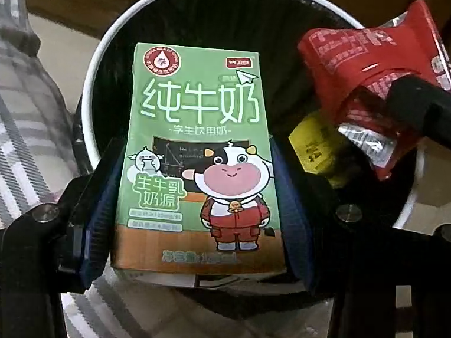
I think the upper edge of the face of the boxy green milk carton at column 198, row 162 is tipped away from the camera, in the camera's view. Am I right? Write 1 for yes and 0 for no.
1
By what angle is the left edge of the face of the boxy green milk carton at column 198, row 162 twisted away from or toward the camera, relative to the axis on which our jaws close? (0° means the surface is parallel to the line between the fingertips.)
4° toward the camera
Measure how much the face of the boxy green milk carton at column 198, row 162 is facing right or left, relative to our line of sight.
6° right
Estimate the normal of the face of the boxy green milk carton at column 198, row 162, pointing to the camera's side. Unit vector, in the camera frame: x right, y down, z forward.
x=0.15, y=-0.42, z=-0.89
